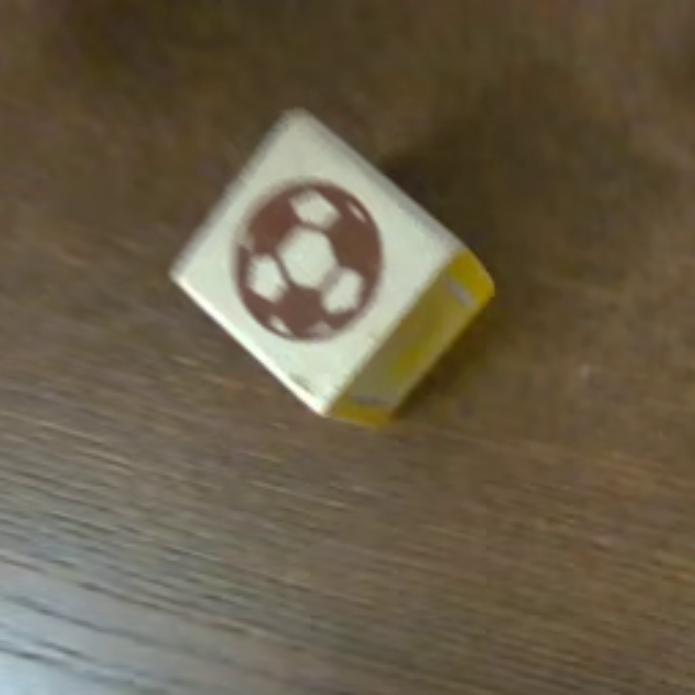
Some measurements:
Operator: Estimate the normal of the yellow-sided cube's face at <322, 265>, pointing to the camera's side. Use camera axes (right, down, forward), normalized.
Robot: x=-0.32, y=-0.10, z=-0.94
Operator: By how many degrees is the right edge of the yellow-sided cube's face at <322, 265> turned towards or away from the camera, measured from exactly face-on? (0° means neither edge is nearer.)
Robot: 20° towards
